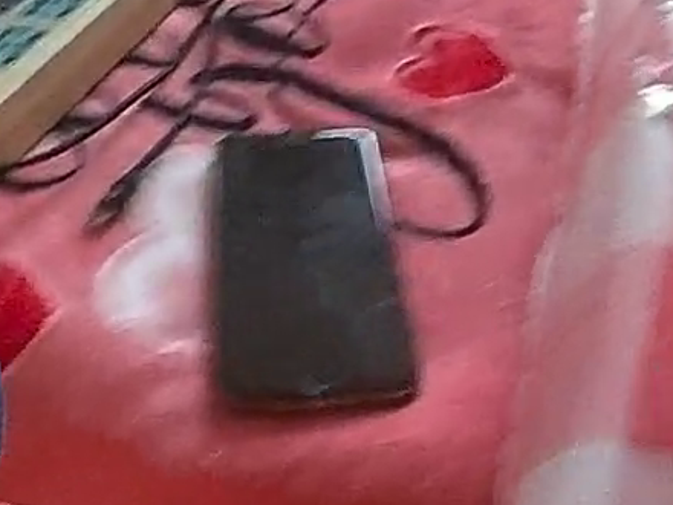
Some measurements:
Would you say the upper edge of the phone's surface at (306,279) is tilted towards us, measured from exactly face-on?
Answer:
no
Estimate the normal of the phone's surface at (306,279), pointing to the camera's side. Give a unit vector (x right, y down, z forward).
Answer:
[-0.04, -0.69, -0.72]
